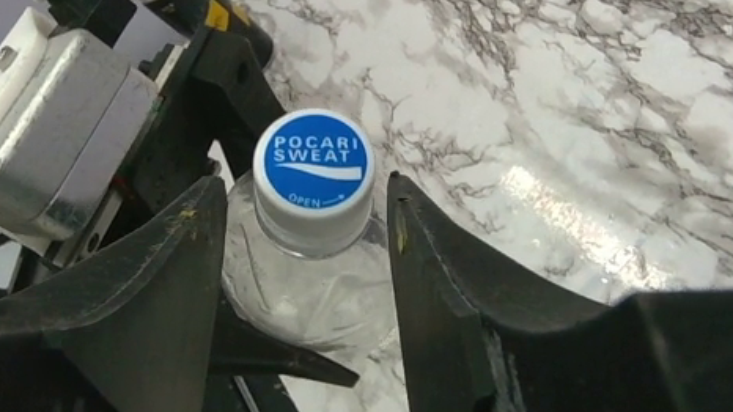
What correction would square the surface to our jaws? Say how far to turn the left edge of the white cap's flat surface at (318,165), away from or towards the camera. Turn it away from the camera by 4°.
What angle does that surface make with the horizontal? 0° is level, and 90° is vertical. 35°.
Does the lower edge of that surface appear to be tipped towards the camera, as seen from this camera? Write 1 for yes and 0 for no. 1
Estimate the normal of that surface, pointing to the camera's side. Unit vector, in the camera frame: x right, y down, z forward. (0.11, -0.32, -0.94)
